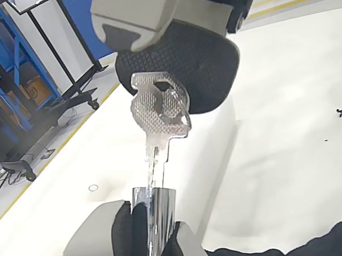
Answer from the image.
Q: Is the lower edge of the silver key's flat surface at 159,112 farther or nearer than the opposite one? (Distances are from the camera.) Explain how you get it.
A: Normal (right, down, forward): [0.01, -0.32, -0.95]
Result: nearer
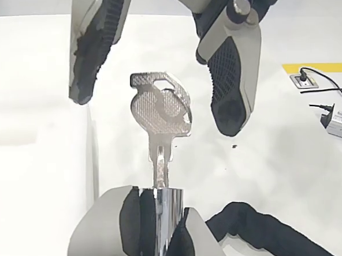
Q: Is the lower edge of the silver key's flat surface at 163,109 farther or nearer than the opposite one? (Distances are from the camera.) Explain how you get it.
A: Normal (right, down, forward): [0.04, -0.09, -0.99]
Result: nearer
